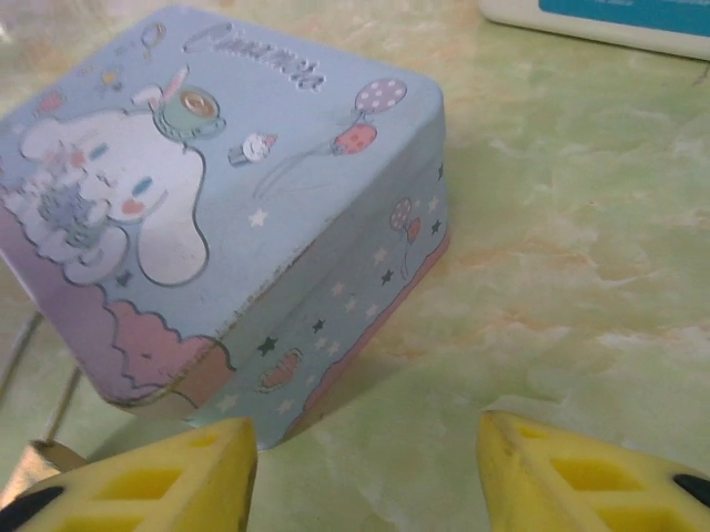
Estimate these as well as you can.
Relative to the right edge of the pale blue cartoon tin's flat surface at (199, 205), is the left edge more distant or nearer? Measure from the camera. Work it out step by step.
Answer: Normal (right, down, forward): (-0.24, -0.52, -0.82)
Result: more distant
